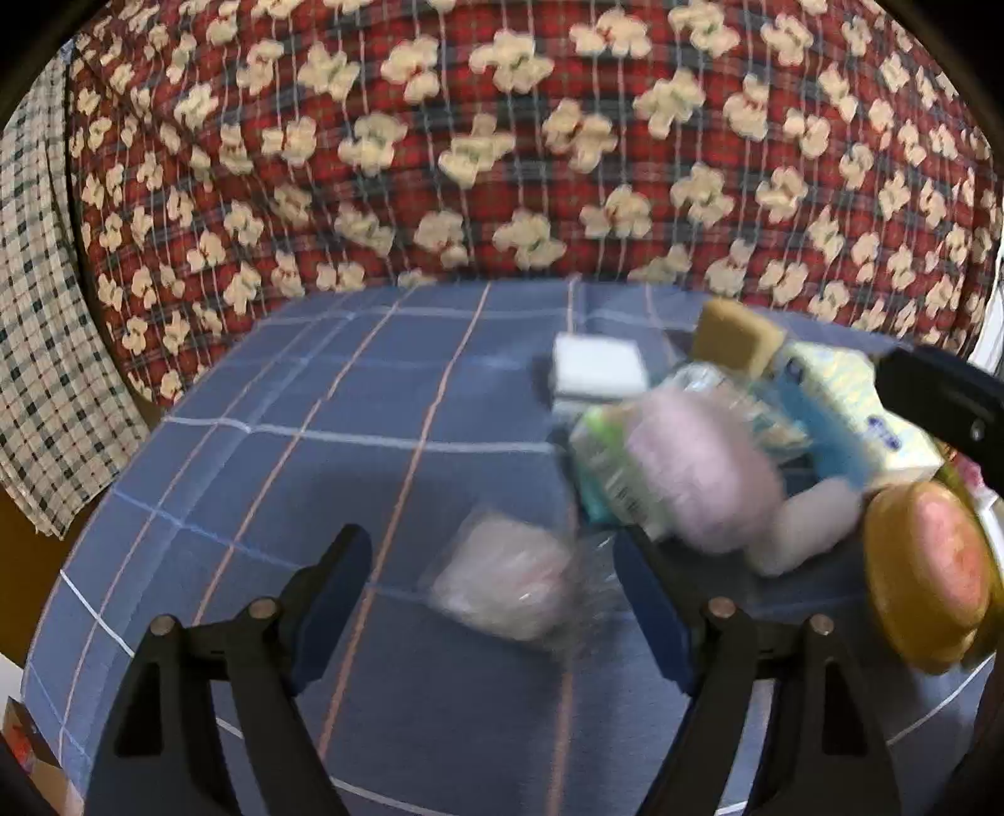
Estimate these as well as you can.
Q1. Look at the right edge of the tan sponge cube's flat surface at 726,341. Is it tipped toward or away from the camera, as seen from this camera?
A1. Toward the camera

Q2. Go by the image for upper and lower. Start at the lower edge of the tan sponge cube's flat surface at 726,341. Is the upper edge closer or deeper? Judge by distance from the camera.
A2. Closer

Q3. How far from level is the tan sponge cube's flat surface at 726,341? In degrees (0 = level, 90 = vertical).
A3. 89 degrees

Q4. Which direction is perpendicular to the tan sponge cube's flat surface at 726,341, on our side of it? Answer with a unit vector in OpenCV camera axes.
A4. [-0.90, 0.31, -0.31]

